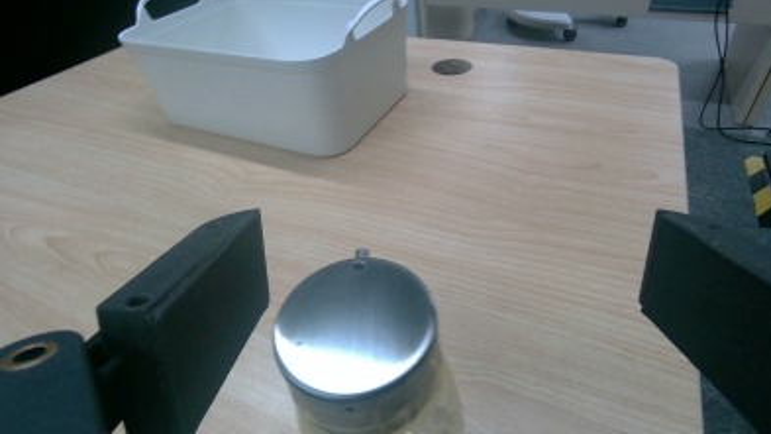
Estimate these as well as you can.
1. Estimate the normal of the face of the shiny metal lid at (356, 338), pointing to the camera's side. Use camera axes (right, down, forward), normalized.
(-0.12, -0.71, -0.69)
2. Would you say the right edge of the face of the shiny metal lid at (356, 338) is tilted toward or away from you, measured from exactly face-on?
toward me
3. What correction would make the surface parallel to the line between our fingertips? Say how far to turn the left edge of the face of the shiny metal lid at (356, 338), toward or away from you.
turn it 5 degrees toward me
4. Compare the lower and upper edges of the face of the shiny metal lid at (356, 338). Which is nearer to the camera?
the lower edge
